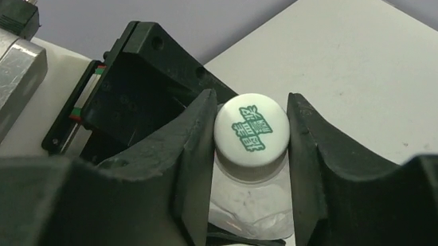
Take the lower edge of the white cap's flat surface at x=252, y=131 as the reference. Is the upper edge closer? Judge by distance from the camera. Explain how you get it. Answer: Normal (right, down, forward): x=-0.11, y=-0.35, z=-0.93
Result: no
